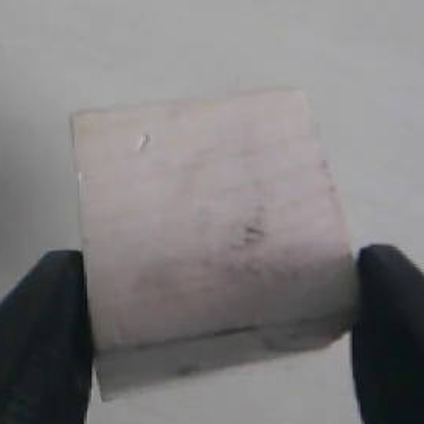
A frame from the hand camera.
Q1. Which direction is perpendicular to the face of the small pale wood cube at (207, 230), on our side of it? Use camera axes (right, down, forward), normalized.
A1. [0.07, -0.37, -0.93]

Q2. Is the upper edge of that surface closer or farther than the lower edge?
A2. farther

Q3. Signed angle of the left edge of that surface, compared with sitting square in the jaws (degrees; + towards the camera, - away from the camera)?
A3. 2

